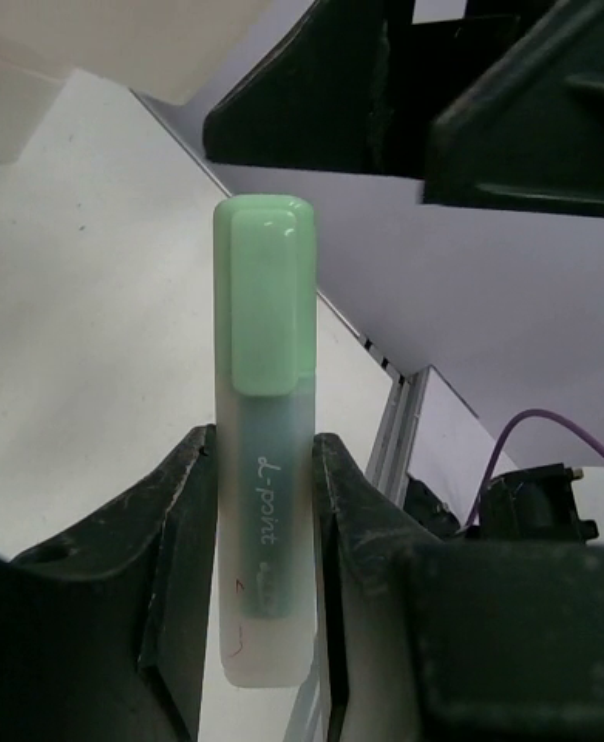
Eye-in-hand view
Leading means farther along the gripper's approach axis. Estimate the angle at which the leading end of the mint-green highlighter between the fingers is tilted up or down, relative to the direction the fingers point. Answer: up by 47°
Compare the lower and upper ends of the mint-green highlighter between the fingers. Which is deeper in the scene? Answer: the lower end
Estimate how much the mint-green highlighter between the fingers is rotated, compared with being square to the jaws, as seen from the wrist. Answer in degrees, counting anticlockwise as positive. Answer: -2
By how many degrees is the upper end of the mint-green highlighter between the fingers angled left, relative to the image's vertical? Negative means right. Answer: -1
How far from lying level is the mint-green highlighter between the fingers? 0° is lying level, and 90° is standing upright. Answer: 34°
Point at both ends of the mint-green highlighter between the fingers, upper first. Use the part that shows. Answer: <269, 195> and <258, 687>
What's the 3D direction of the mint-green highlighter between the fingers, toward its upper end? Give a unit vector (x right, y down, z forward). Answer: x=0.03, y=-0.99, z=-0.12
